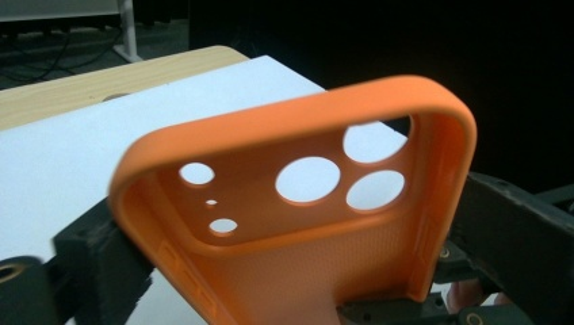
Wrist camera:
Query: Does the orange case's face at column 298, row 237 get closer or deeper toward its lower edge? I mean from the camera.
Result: Deeper.
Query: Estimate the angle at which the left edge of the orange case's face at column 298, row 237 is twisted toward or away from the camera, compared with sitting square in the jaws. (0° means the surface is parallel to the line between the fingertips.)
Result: Toward the camera by 6°.
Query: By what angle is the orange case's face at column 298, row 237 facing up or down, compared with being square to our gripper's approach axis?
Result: Down by 19°.
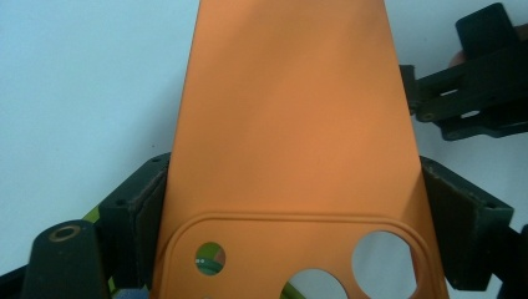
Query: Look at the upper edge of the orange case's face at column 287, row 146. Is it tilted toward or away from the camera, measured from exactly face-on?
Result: Away from the camera.
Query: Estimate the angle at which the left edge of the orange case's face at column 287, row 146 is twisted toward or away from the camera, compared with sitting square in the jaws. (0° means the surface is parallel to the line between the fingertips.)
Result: Toward the camera by 1°.
